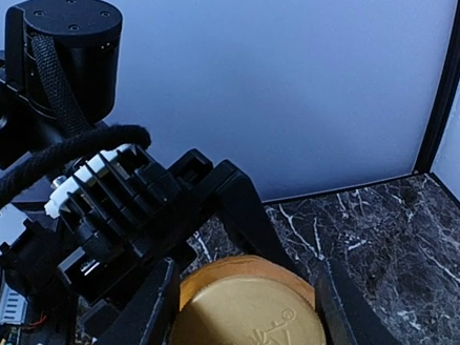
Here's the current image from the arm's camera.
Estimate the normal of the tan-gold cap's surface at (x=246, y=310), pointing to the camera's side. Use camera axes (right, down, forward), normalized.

[-0.01, -0.44, -0.90]

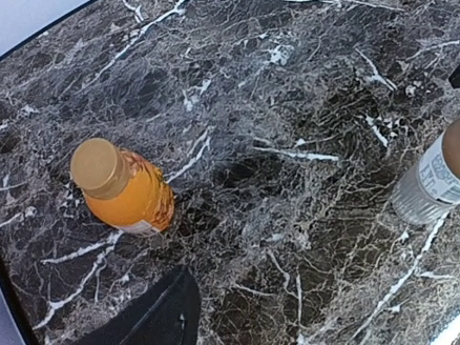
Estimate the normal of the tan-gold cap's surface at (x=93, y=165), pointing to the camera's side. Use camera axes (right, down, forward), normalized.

[-0.10, -0.30, -0.95]

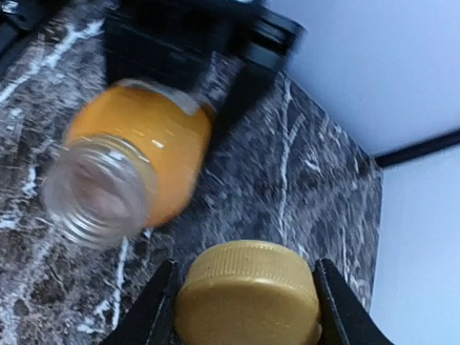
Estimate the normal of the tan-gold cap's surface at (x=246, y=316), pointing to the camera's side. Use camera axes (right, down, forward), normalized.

[-0.09, 0.36, -0.93]

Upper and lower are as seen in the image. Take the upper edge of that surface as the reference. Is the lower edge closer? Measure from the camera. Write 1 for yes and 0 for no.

0

